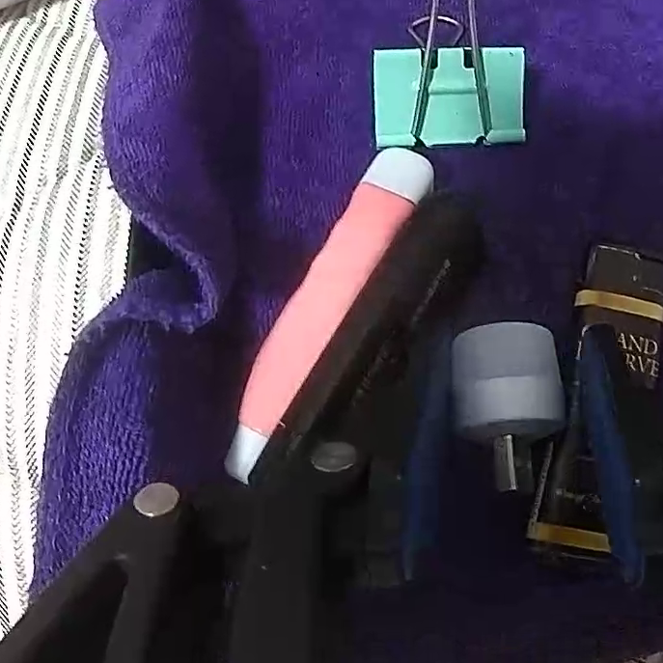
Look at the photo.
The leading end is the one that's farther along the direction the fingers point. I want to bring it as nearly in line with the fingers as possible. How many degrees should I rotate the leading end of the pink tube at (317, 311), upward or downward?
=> turn it down by 36°
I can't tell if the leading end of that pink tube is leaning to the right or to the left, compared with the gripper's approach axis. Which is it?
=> right
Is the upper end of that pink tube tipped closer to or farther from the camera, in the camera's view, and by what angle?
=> farther by 18°
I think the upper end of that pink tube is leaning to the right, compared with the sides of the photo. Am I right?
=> yes
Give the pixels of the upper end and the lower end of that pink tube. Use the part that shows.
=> (416, 152) and (225, 472)
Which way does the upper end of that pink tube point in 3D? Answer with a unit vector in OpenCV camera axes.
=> [0.49, -0.83, 0.26]
